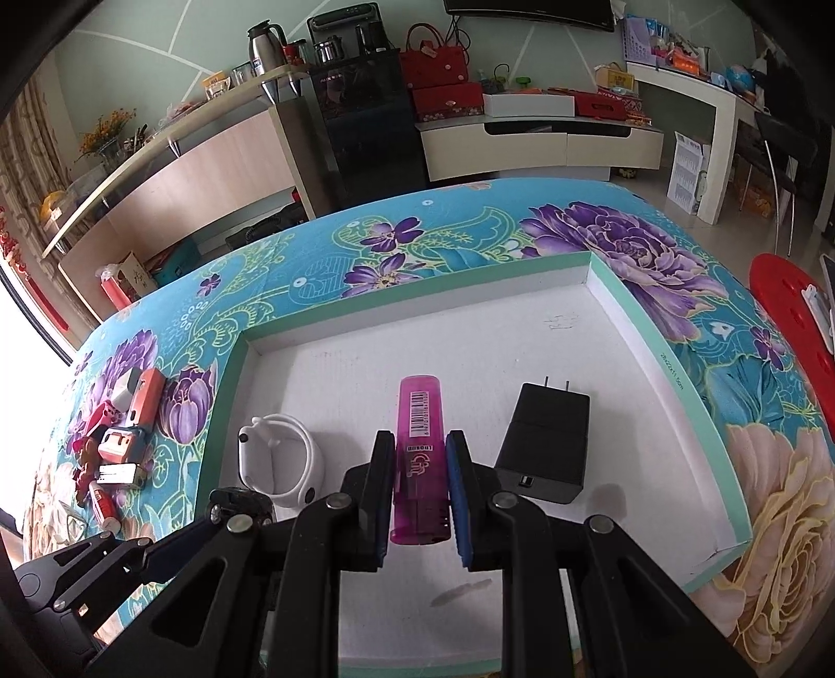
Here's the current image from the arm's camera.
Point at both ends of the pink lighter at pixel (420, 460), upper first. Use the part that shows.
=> (419, 375) and (420, 545)
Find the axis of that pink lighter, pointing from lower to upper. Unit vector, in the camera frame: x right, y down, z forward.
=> [0.00, -0.63, 0.78]
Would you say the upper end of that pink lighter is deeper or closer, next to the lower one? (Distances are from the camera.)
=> deeper
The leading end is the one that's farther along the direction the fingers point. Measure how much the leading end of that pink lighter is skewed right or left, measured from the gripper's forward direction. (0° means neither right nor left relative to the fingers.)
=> 0°
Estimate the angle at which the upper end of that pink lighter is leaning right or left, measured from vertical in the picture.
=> 0°
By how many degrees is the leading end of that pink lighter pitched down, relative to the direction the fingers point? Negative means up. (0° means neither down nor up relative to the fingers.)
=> -28
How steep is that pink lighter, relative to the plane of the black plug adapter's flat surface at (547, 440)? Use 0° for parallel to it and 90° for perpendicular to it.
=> 5°
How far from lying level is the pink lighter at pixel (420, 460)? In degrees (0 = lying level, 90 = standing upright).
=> 10°
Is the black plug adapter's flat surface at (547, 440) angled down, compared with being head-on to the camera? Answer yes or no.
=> no
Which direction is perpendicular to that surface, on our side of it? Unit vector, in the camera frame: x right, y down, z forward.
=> [-0.16, -0.71, -0.69]
